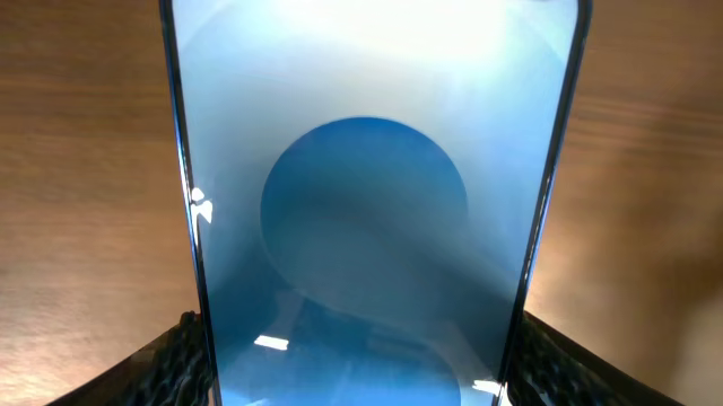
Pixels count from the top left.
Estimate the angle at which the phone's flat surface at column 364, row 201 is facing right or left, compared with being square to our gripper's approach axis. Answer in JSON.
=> {"direction": "left", "degrees": 1}
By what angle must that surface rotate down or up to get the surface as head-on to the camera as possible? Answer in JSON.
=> {"turn": "up", "degrees": 16}
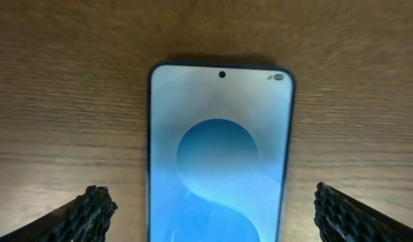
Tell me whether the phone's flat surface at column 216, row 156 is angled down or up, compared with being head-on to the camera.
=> down
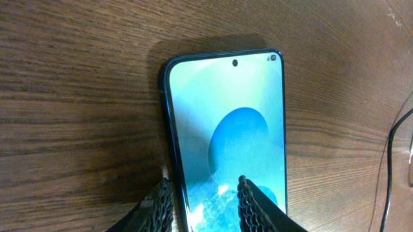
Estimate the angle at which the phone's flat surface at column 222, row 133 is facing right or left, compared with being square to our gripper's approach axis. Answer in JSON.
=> {"direction": "right", "degrees": 35}
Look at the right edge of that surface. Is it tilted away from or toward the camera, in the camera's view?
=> away
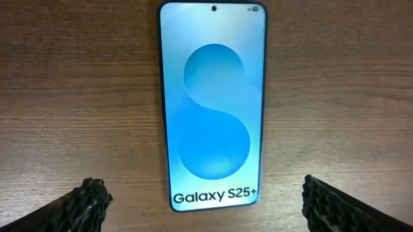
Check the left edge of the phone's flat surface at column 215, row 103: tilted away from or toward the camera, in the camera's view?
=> toward
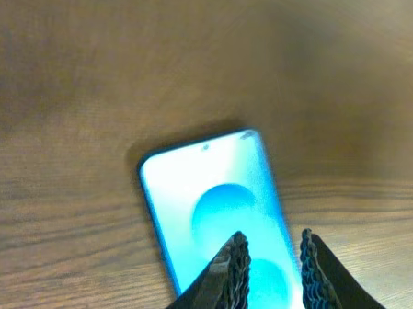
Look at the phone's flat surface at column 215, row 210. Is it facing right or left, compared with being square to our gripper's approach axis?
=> right
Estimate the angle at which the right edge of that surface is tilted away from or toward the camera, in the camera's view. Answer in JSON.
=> {"direction": "away", "degrees": 21}
